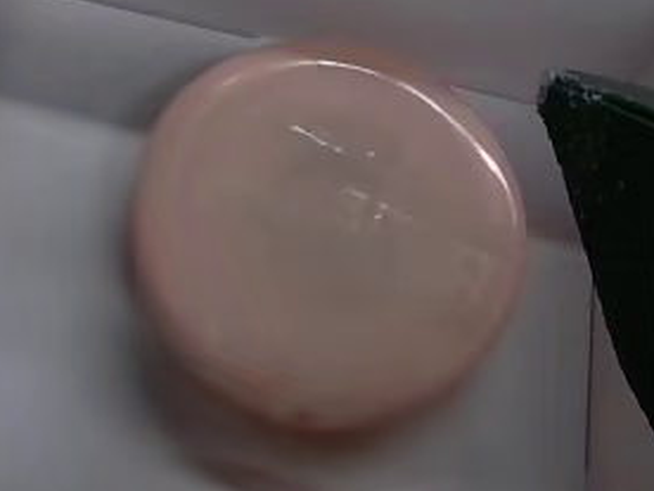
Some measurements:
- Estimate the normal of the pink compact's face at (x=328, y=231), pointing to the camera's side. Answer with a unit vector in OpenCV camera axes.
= (0.11, -0.33, -0.94)
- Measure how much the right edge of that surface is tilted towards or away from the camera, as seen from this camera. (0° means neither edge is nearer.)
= away from the camera by 7°
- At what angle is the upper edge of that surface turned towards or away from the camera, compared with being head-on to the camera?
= away from the camera by 20°
